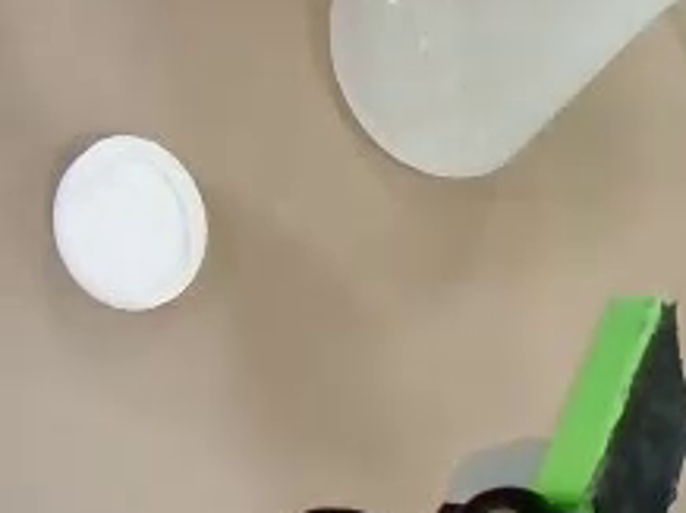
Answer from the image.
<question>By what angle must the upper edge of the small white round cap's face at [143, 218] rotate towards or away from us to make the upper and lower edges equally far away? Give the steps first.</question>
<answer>Normal (right, down, forward): (0.55, -0.19, -0.81)
Result: turn it 13 deg towards us</answer>
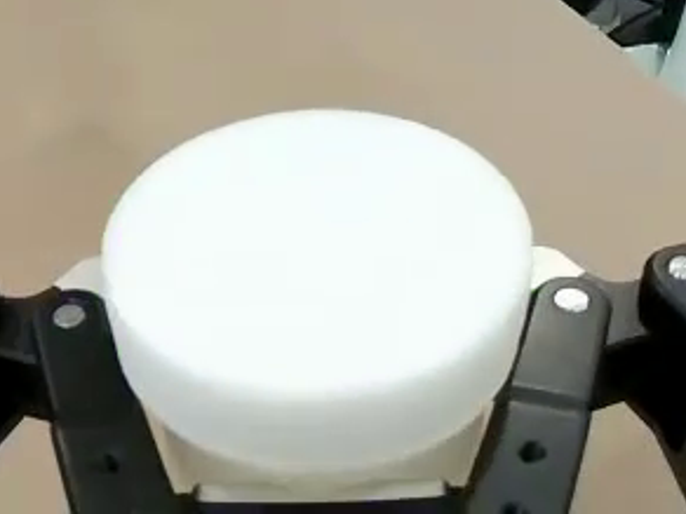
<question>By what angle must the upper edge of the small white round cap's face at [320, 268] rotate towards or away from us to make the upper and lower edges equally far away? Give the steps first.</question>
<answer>Normal (right, down, forward): (-0.05, -0.74, -0.68)
Result: turn it 47 deg towards us</answer>
